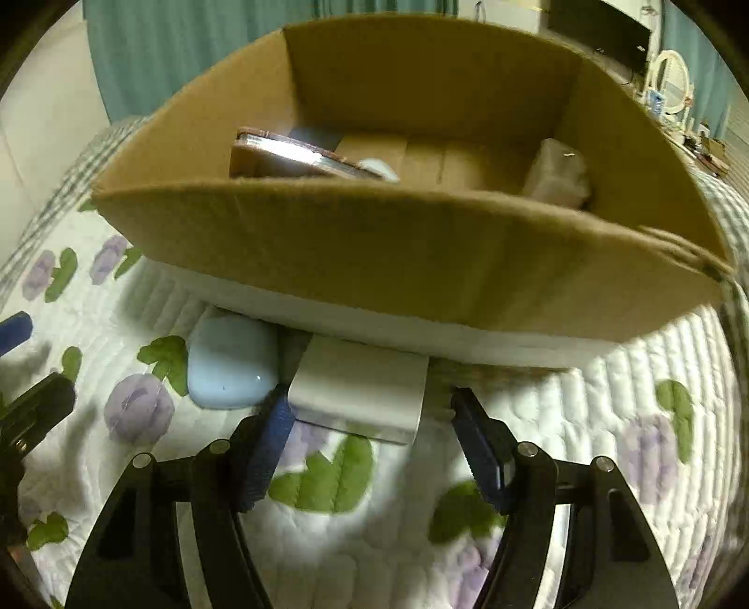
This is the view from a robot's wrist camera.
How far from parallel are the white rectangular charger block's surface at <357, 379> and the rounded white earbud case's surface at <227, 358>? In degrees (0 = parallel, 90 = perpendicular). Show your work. Normal (right, down, forward): (0.01, -0.61, -0.79)
Other normal: (-0.07, -0.54, -0.84)
Result: 7 deg
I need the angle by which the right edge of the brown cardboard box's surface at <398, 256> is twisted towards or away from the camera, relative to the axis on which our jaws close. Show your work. Normal (right, down, forward): (-0.22, 0.88, -0.43)
Line between the fingertips: (1.00, 0.00, 0.00)
Result: 13 deg towards
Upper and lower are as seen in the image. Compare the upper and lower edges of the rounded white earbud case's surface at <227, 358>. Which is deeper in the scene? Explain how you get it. Normal (right, down, forward): (-0.07, -0.54, -0.84)
Result: Upper
